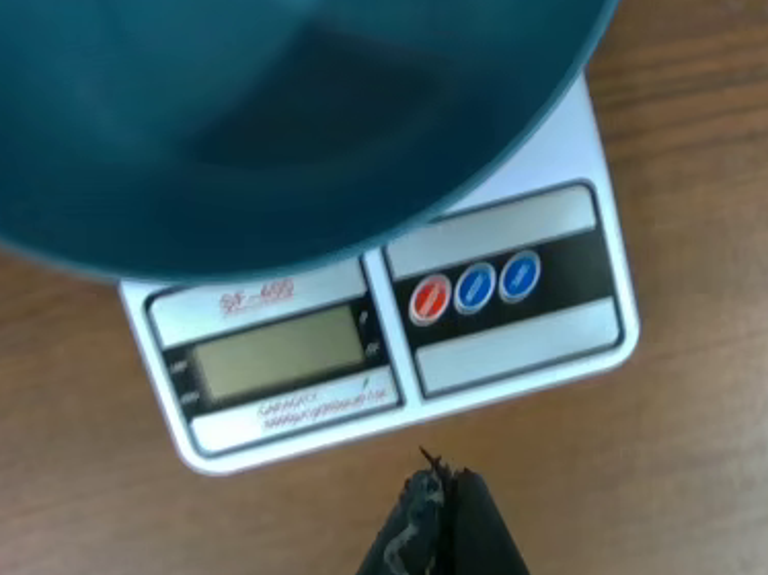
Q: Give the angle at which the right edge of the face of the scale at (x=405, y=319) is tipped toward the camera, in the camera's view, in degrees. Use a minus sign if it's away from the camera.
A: 0
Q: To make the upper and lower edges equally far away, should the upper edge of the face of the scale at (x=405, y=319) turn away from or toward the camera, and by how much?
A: Turn it away from the camera by 14°
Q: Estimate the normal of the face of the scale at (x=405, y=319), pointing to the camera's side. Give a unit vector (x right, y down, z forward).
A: x=-0.03, y=0.20, z=-0.98
